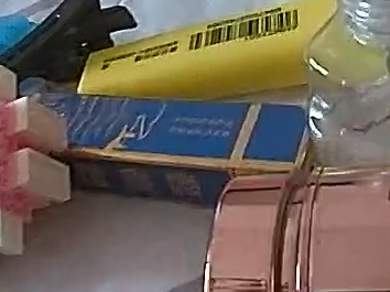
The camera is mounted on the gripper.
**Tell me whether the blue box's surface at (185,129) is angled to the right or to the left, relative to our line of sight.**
left

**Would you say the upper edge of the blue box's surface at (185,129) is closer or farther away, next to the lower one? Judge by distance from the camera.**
farther away

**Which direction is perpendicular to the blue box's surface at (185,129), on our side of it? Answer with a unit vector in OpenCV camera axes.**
[-0.27, -0.66, -0.70]

